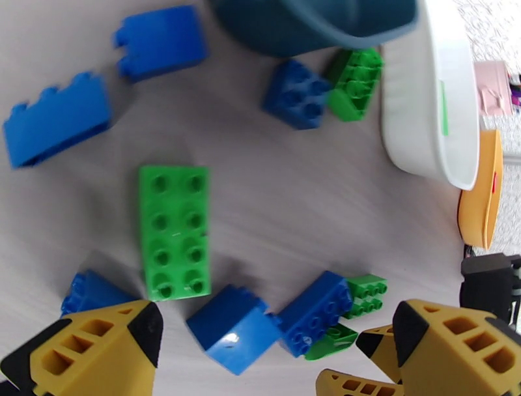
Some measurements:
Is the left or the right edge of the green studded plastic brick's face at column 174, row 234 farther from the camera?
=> right
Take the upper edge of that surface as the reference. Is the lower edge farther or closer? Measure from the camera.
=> farther
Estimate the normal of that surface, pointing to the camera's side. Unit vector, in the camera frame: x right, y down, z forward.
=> (0.55, 0.08, -0.83)
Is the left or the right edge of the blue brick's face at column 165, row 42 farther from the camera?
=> right
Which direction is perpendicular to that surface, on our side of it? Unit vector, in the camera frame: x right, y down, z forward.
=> (0.54, 0.11, -0.84)
